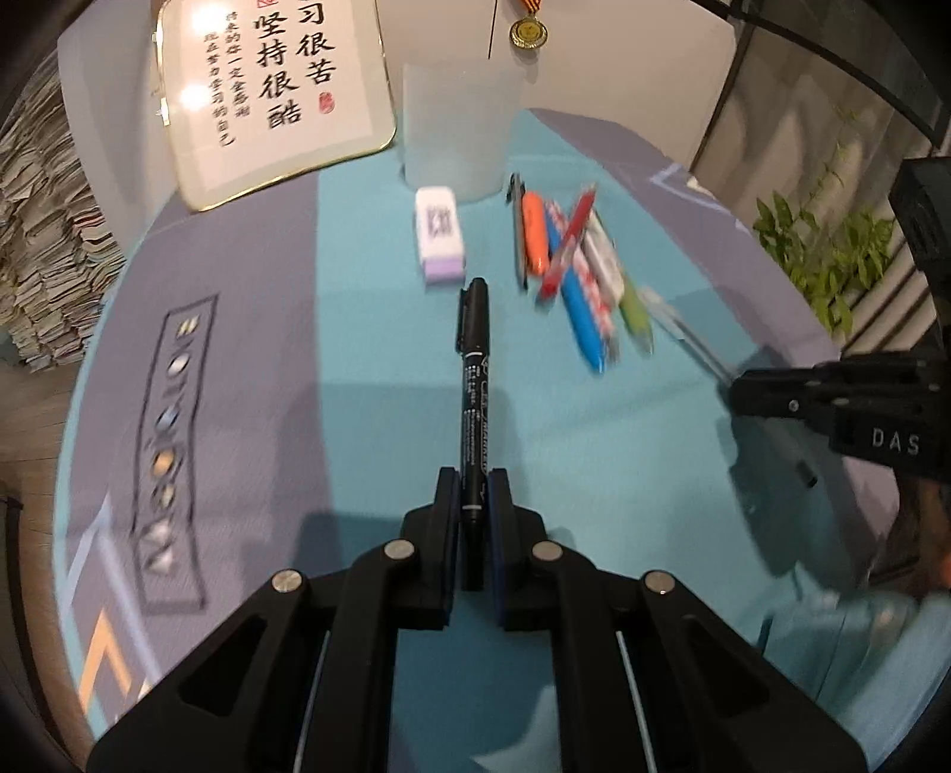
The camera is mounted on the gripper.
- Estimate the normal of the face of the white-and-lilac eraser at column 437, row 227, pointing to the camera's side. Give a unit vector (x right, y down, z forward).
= (0.09, -0.42, -0.90)
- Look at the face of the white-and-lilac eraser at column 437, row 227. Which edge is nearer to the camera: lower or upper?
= The lower edge.
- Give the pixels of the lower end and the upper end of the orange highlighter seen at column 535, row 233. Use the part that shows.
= column 538, row 276 and column 532, row 191
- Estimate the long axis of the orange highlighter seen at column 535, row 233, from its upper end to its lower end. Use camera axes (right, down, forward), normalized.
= (-0.05, 0.92, -0.39)
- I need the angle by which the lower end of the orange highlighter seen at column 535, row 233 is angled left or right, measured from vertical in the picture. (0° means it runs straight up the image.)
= 4 deg right.
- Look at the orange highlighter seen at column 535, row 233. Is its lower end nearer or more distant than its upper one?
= Nearer.
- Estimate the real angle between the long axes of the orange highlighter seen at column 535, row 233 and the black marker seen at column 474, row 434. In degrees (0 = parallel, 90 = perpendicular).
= 7 deg.
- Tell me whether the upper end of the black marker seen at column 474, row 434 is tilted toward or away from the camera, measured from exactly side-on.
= Away from the camera.
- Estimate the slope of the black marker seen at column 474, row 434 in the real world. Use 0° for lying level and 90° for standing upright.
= 2 deg.
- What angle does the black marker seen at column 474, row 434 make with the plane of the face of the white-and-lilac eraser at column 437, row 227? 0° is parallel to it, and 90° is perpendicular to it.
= 5 deg.
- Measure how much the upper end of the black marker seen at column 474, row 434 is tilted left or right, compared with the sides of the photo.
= 1 deg right.
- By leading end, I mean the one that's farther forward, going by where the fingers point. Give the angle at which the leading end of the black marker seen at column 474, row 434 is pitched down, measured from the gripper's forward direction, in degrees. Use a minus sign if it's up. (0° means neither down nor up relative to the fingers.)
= -45
